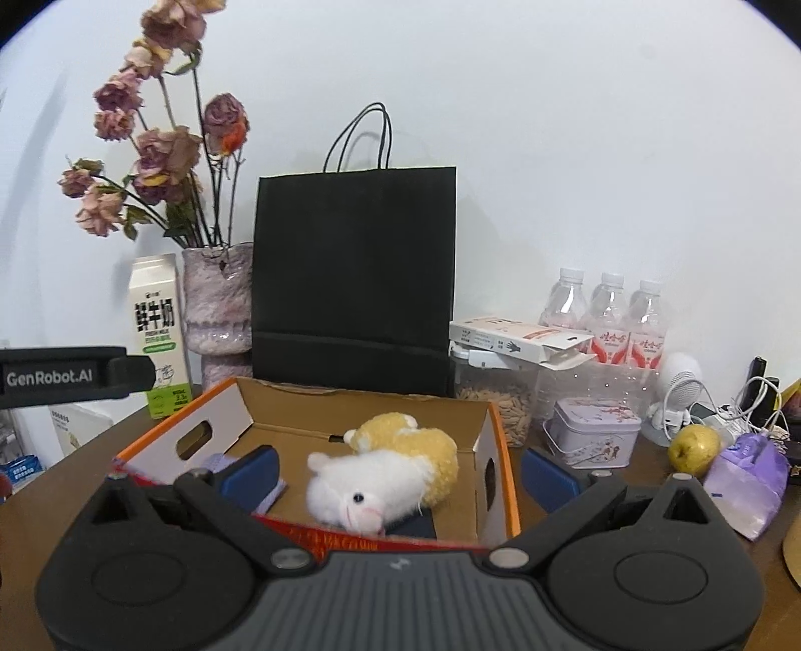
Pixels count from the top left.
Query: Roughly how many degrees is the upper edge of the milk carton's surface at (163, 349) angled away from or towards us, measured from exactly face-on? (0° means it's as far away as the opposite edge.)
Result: Towards us by 14 degrees
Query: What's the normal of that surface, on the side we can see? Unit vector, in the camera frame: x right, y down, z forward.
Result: x=0.47, y=0.19, z=-0.86
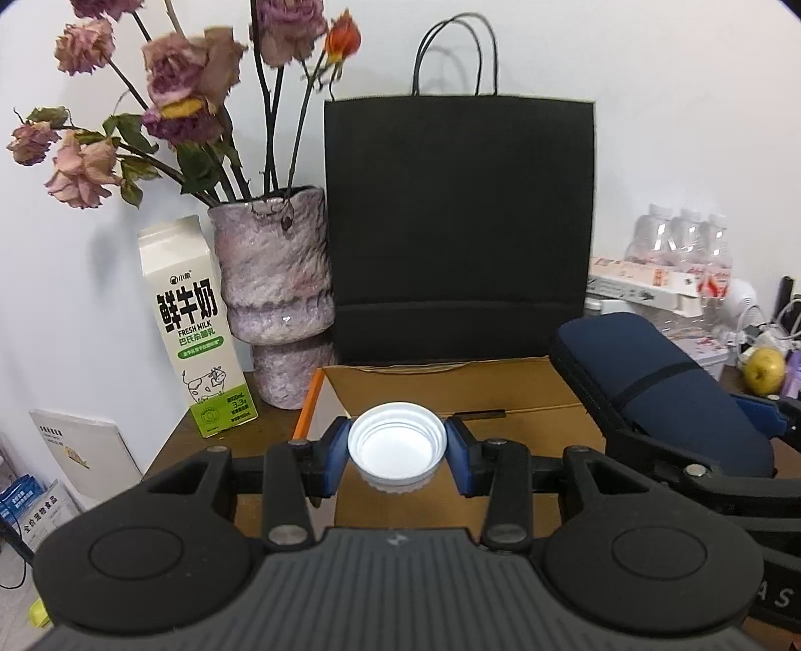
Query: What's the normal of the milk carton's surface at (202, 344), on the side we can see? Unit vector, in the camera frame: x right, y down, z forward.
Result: x=0.59, y=0.30, z=-0.75
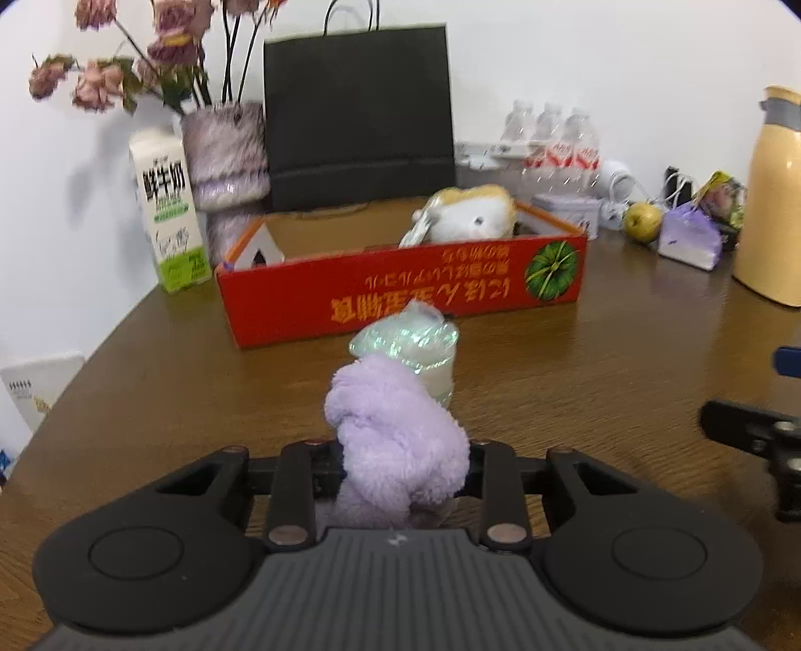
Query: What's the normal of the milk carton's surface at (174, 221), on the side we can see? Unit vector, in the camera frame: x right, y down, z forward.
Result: x=0.72, y=0.28, z=-0.63
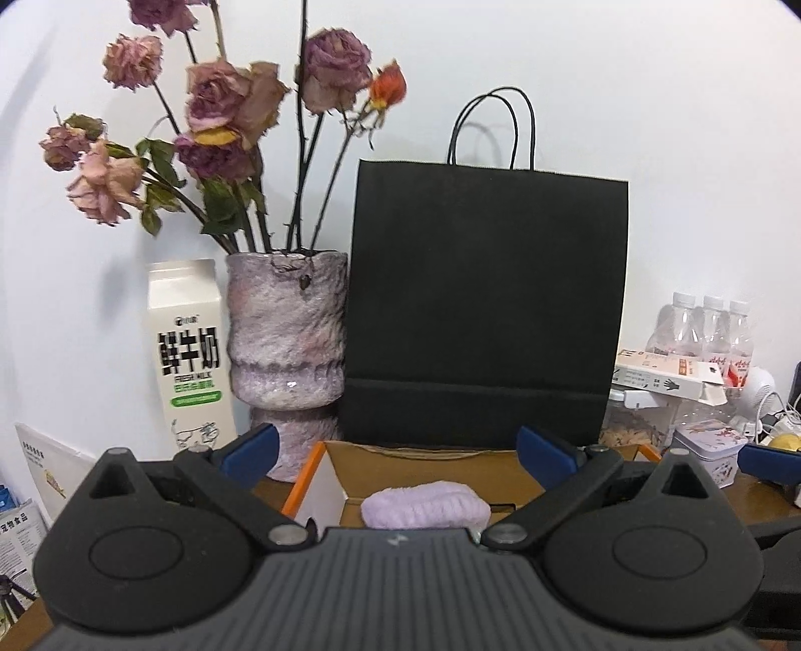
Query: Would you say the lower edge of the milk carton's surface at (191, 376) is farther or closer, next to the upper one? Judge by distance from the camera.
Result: Farther
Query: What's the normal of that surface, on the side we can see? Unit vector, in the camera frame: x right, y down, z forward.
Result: x=0.54, y=0.16, z=-0.82
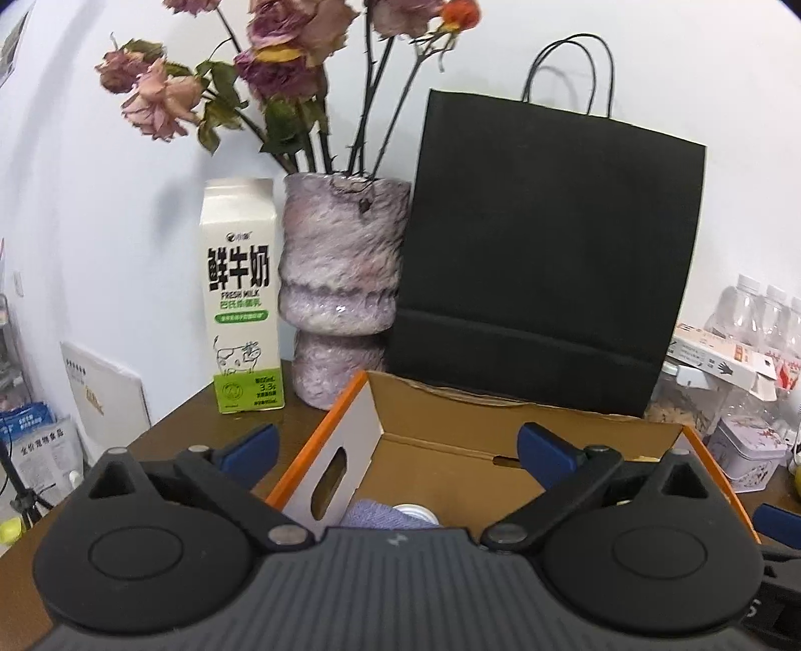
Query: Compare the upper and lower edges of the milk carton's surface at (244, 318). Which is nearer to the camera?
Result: The upper edge
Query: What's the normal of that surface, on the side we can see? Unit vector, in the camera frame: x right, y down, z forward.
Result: x=0.39, y=0.34, z=-0.86
